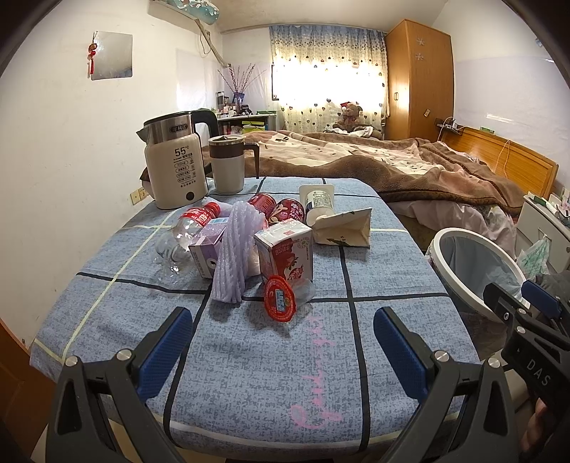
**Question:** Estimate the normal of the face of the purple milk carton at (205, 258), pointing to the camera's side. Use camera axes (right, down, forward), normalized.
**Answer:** [-0.14, 0.45, -0.88]

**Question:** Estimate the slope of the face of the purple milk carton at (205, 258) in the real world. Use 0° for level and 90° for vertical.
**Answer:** 86 deg

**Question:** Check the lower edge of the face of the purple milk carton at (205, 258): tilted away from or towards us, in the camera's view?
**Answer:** Away from us

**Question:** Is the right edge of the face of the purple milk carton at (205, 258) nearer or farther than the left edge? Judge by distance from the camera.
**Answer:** Nearer

